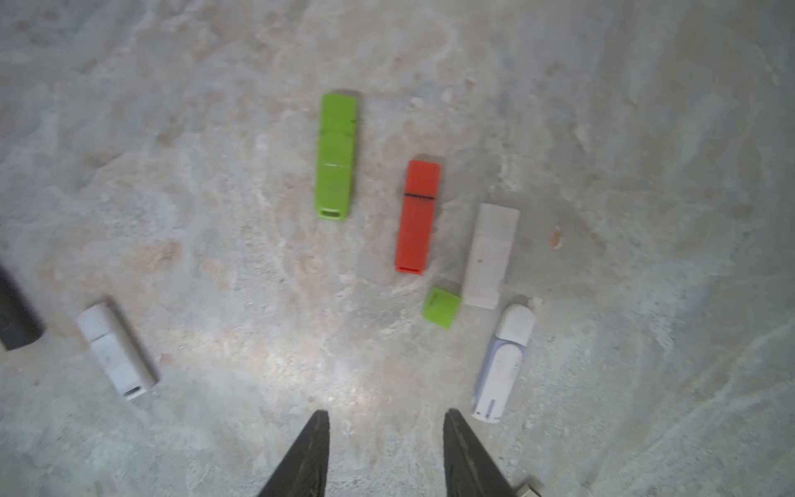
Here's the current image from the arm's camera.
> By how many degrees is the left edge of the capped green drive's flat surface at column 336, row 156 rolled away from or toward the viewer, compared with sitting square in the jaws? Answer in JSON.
{"direction": "none", "degrees": 0}
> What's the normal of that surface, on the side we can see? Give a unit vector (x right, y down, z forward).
(0.03, 0.11, -0.99)
